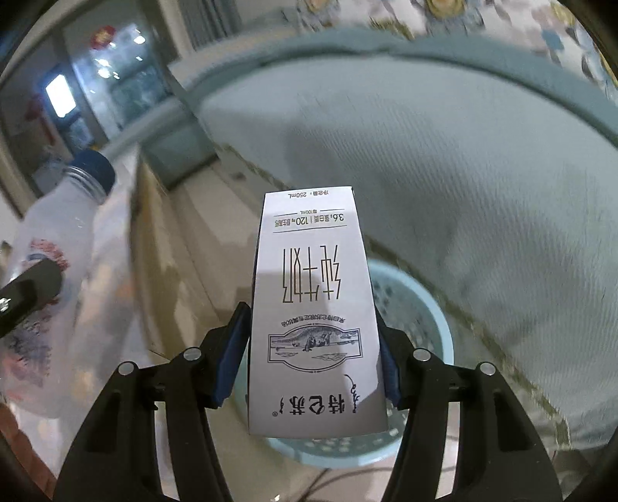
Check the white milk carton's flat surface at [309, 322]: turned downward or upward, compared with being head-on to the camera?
up
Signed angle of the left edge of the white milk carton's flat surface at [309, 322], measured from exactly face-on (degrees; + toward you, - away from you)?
-6
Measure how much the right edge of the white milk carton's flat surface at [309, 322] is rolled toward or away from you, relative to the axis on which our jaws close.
6 degrees toward
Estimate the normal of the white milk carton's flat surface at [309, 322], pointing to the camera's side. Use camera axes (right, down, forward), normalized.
(-0.09, -0.56, -0.82)
